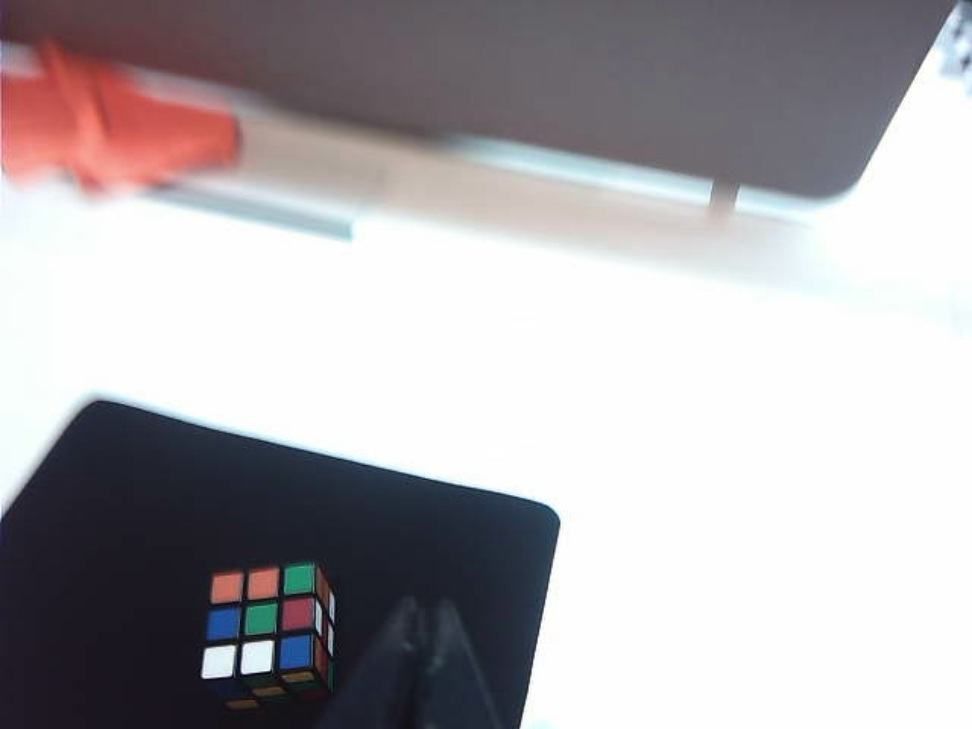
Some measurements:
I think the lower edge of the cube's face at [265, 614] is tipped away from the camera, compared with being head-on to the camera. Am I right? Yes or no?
no

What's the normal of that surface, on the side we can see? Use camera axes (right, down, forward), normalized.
(0.00, -0.59, -0.81)

